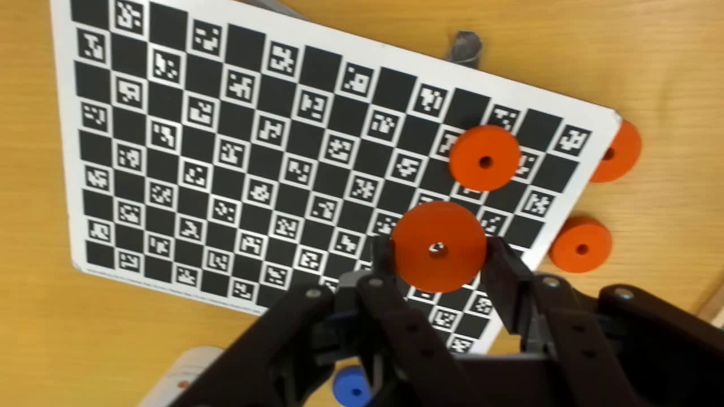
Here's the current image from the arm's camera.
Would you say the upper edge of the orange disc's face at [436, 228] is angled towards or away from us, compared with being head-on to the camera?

Towards.

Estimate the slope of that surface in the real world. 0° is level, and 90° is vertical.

15 degrees.

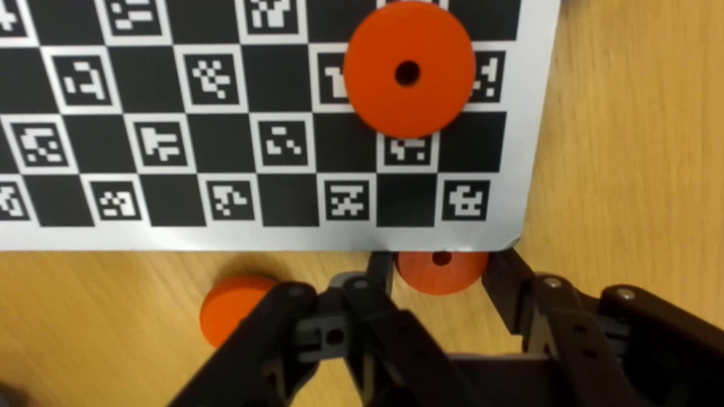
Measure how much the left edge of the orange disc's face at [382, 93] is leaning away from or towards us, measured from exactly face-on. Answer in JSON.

{"direction": "towards", "degrees": 3}

